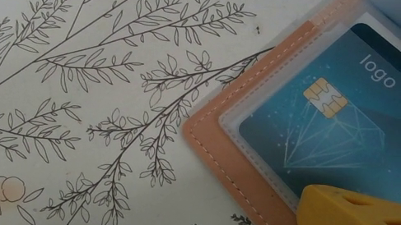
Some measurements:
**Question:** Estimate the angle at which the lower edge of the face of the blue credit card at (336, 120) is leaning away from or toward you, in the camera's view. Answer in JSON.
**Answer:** {"direction": "toward", "degrees": 8}

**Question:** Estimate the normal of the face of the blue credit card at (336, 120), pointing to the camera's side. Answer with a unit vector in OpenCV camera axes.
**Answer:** x=0.00, y=-0.14, z=-0.99

